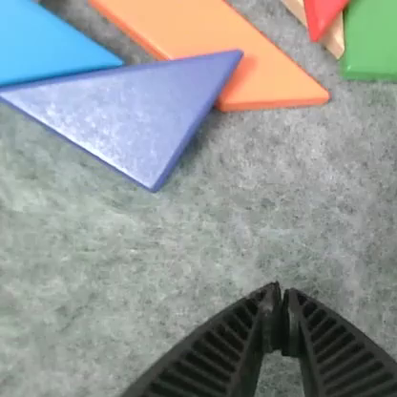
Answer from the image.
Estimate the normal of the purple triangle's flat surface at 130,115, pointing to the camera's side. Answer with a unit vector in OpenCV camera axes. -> x=-0.01, y=-0.08, z=-1.00
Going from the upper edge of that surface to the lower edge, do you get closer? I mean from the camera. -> yep
